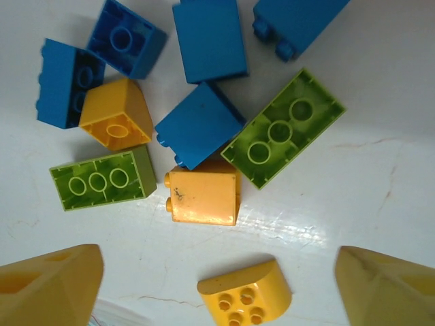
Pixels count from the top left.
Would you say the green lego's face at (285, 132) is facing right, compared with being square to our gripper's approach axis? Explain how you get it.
Normal (right, down, forward): (-0.22, 0.18, -0.96)
Fingers: (0.00, -0.45, 0.89)
Result: no
